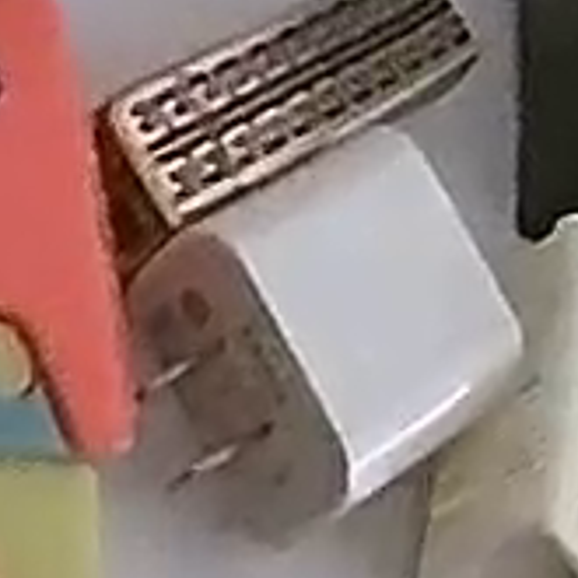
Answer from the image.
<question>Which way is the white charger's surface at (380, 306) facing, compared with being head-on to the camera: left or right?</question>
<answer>right</answer>
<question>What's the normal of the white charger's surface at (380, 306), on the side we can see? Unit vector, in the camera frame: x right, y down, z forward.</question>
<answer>[0.55, -0.41, -0.73]</answer>
